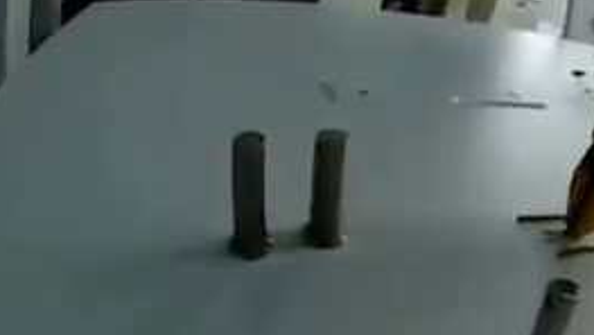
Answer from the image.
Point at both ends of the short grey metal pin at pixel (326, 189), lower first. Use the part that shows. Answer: (324, 248) and (331, 131)
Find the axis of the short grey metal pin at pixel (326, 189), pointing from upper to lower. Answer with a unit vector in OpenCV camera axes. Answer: x=-0.03, y=0.90, z=0.43
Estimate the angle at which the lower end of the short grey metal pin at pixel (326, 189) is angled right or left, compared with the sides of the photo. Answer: 3 deg left.
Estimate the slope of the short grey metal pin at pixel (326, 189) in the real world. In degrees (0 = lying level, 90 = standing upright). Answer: 88 deg.
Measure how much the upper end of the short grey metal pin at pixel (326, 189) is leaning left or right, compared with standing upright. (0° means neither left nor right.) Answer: 1 deg left.
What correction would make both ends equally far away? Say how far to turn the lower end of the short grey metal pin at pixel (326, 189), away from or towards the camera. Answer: Turn it 28 deg towards the camera.
